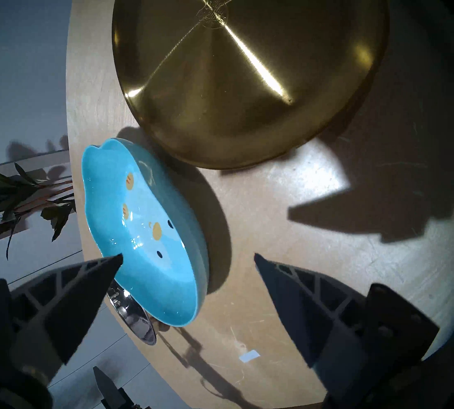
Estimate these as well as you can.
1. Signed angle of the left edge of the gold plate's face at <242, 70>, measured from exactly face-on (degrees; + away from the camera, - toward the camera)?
28
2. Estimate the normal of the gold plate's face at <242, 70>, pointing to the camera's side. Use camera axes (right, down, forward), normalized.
x=-0.52, y=0.31, z=-0.79
